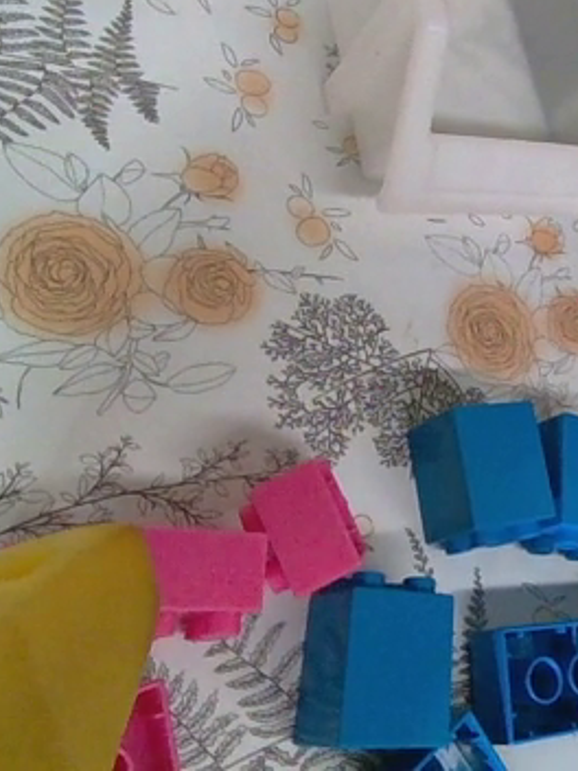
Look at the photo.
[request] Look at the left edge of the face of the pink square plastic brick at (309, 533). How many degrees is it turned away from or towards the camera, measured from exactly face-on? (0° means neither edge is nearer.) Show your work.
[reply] Normal (right, down, forward): (-0.07, -0.12, -0.99)
Result: away from the camera by 2°
